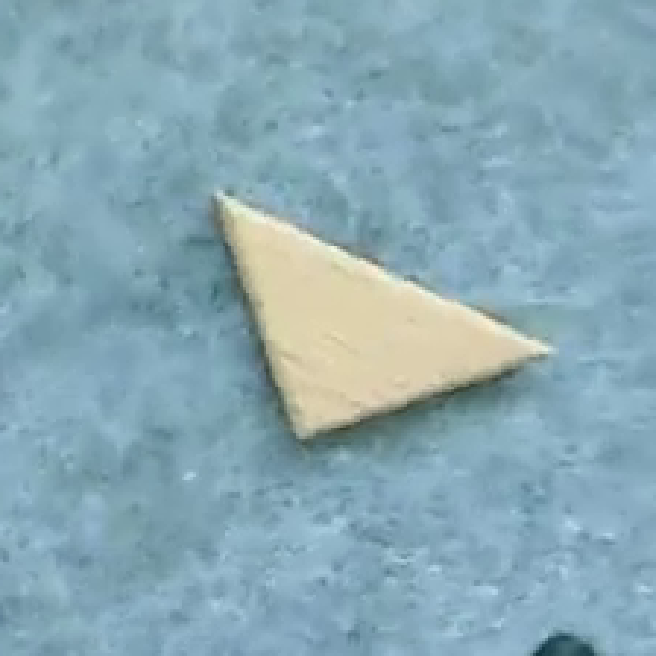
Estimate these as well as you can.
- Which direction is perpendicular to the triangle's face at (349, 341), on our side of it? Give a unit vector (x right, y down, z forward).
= (0.20, 0.12, -0.97)
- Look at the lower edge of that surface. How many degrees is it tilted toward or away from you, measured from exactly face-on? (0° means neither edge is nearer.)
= Away from me by 8 degrees.
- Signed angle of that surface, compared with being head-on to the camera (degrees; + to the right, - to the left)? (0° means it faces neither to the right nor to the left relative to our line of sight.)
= 13
